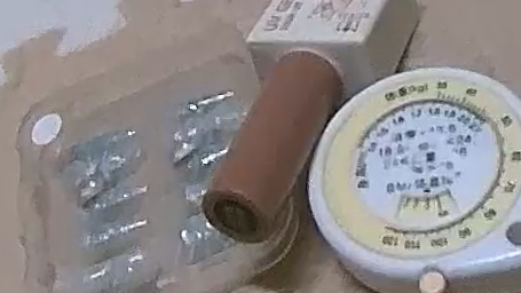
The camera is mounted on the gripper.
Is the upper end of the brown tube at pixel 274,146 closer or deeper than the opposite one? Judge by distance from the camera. deeper
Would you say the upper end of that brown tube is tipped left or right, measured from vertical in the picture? right
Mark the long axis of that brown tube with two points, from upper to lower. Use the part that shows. 319,54 and 231,239
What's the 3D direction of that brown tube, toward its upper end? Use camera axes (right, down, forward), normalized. x=0.36, y=-0.71, z=0.60
